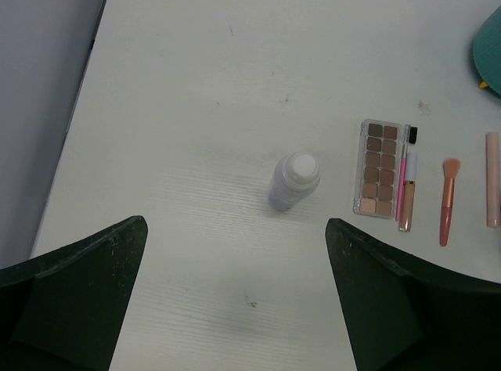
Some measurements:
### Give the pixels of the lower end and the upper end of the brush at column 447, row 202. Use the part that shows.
column 443, row 246 and column 451, row 159

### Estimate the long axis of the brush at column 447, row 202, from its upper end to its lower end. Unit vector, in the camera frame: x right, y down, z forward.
(-0.21, 0.96, -0.19)

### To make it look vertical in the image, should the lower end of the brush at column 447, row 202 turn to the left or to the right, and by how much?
Turn it right by 5°.

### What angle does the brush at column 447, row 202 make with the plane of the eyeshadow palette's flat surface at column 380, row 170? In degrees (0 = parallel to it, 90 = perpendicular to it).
0°.

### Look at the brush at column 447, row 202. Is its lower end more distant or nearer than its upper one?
Nearer.

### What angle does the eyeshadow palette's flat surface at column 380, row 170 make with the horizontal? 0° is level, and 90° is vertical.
1°.

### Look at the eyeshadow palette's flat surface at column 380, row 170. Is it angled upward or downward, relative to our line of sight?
Up.

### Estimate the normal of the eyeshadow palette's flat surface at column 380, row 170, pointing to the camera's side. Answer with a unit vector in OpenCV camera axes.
(0.00, -0.20, -0.98)

